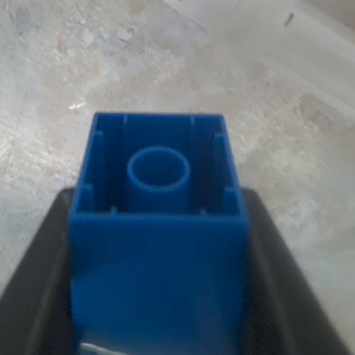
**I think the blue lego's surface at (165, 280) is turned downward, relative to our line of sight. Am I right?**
Yes.

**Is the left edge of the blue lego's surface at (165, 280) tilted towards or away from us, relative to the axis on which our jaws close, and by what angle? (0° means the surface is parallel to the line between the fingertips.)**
Away by 1 deg.

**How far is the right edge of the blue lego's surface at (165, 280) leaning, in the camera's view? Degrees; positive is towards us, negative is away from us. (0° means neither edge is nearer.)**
-1

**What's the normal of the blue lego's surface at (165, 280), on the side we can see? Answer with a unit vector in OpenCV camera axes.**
x=0.03, y=0.58, z=-0.81

